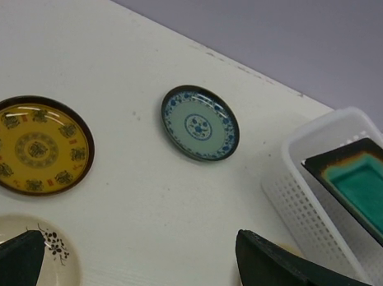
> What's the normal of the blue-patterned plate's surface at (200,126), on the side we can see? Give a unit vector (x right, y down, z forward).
x=0.45, y=-0.49, z=-0.75
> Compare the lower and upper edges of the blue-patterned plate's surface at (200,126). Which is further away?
The upper edge
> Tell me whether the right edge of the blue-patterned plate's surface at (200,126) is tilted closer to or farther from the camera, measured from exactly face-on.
Farther from the camera
